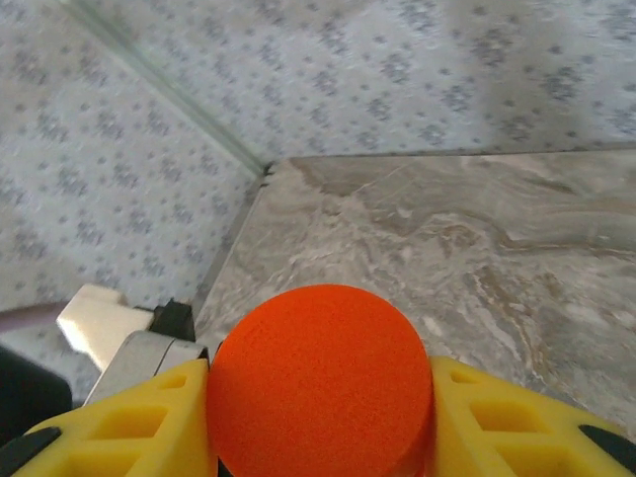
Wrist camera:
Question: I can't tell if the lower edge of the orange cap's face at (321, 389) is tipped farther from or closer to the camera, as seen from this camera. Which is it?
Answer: Closer

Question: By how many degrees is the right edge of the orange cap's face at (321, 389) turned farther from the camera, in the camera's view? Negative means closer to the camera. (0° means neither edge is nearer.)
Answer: -5

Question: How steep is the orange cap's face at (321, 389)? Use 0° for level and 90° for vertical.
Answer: 29°

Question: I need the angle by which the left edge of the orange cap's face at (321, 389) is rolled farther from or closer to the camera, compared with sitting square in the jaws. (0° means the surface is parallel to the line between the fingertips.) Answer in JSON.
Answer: {"direction": "farther", "degrees": 5}

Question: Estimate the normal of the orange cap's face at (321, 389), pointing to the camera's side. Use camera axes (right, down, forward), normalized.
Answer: (-0.09, -0.59, -0.80)

